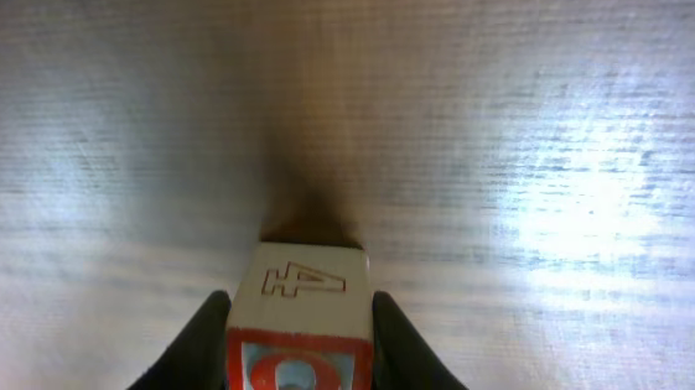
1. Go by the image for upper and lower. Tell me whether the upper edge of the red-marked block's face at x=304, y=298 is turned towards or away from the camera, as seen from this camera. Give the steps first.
Normal (right, down, forward): x=0.08, y=-0.93, z=-0.35
Result: away
